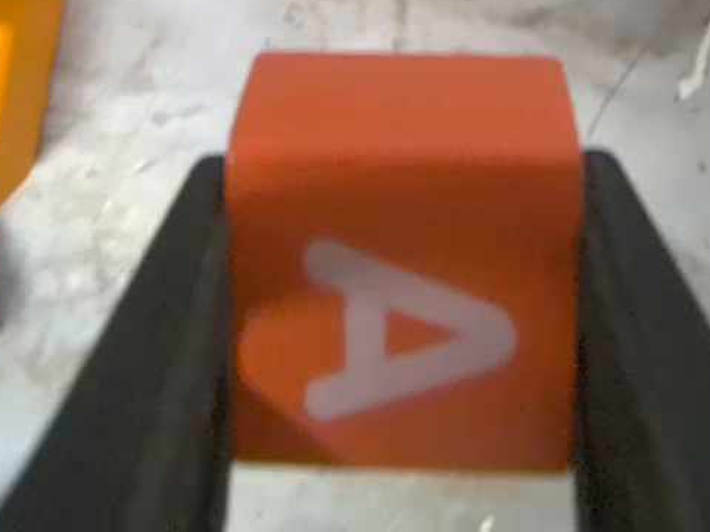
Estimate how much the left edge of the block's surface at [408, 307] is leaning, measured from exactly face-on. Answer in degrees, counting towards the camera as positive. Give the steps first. Normal (right, down, forward): (-0.06, 0.65, -0.76)
Result: -1
